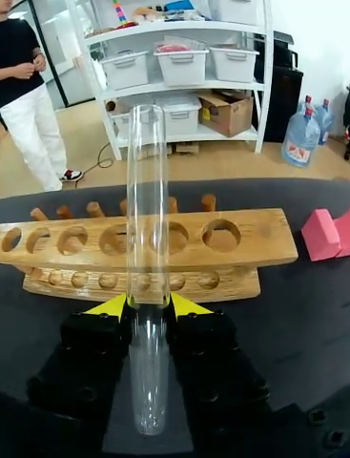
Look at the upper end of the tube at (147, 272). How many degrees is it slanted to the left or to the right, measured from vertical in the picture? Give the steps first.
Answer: Ends: upper (144, 105); lower (155, 435)
Result: 2° left.
